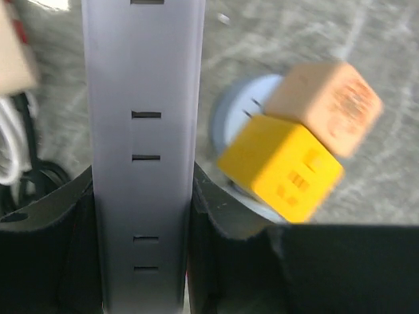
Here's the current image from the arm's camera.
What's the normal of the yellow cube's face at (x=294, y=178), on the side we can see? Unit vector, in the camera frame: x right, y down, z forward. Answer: x=0.41, y=0.28, z=-0.87
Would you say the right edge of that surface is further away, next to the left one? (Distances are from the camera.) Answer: yep
